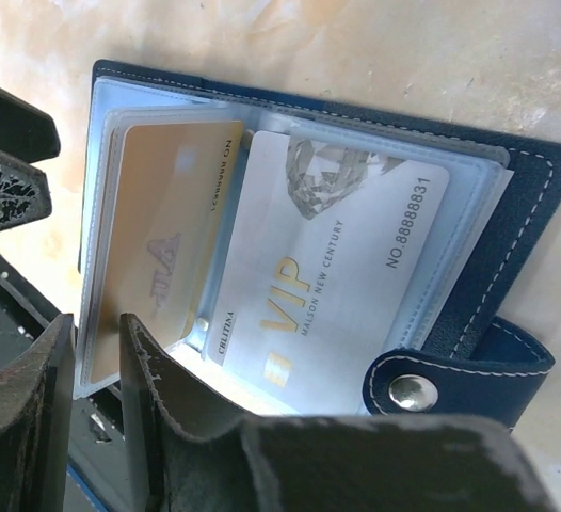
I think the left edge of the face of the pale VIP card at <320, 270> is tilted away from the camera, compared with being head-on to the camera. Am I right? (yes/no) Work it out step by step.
Normal (right, down, forward): (-0.48, 0.22, -0.85)
Result: yes
